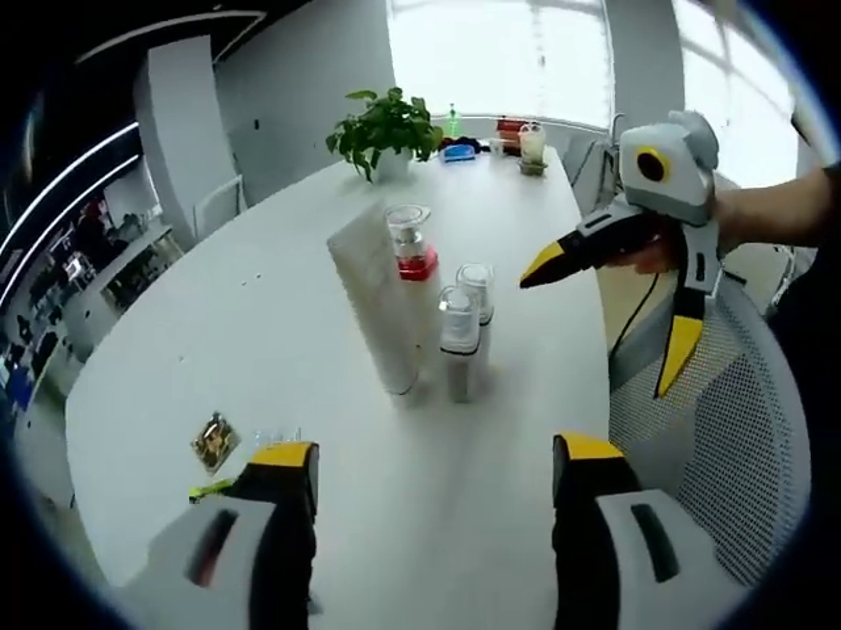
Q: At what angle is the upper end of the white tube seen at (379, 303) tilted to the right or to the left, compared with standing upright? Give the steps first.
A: Ends: upper (352, 212); lower (409, 392)
Axis, lower to upper (right, down, forward): x=-0.15, y=-0.74, z=-0.66
Up: x=-0.10, y=-0.73, z=-0.68
Result: 2° left.
